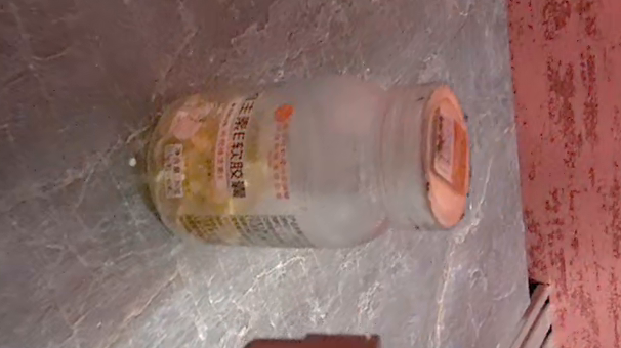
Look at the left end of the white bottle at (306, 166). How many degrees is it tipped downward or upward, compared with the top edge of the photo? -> 1° downward
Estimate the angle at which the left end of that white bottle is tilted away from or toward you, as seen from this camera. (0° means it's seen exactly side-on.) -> 26° away from me
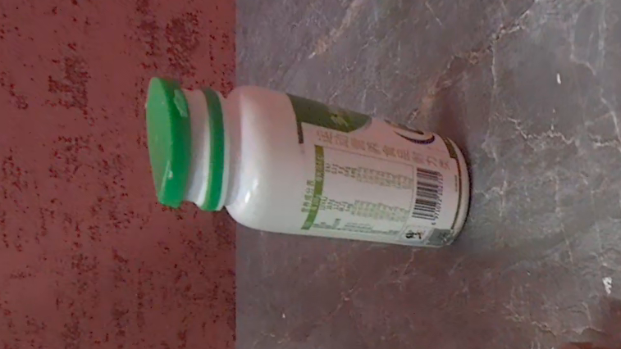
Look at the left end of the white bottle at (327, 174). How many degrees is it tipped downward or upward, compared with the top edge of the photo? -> 12° upward
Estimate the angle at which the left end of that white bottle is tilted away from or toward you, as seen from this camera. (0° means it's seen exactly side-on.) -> 14° toward me
